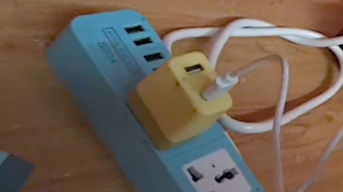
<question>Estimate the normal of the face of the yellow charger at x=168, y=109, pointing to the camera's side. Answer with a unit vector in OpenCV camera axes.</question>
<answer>(-0.69, 0.26, -0.67)</answer>
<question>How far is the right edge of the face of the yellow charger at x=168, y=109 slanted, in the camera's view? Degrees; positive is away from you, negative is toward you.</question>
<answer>-46</answer>
